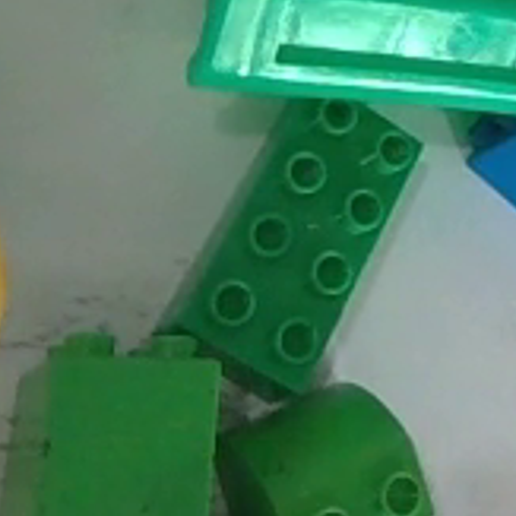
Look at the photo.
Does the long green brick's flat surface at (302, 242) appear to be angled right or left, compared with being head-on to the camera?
Right.

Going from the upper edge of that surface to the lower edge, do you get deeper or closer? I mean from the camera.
Closer.

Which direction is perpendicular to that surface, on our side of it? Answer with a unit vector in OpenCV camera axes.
x=0.38, y=-0.13, z=-0.92

